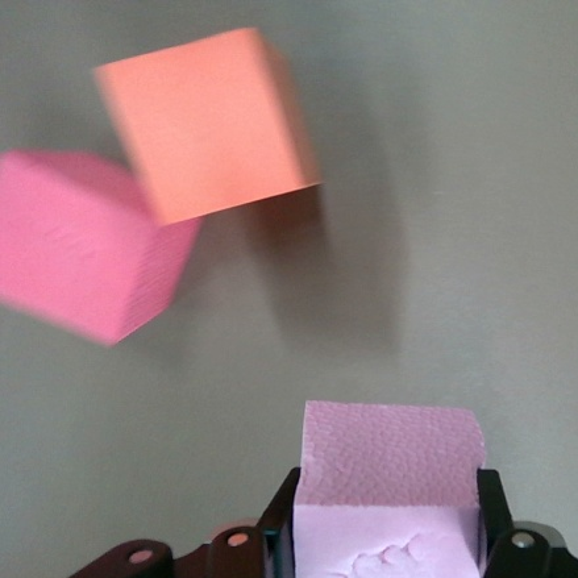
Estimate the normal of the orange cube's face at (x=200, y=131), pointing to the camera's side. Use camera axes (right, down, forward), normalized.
(-0.17, 0.22, -0.96)

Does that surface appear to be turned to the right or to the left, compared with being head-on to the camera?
to the left

